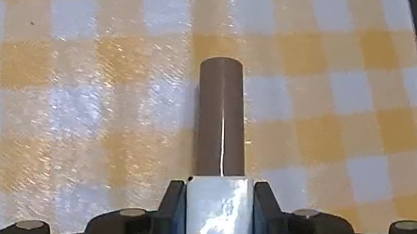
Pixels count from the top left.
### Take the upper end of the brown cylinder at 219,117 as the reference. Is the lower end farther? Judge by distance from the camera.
No.

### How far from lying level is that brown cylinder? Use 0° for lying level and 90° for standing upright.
13°.

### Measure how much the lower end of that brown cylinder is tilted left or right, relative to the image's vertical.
2° left.

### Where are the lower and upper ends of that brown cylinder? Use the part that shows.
217,176 and 221,57

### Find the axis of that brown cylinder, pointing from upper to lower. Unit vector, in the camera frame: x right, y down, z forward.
(-0.04, 0.90, -0.44)

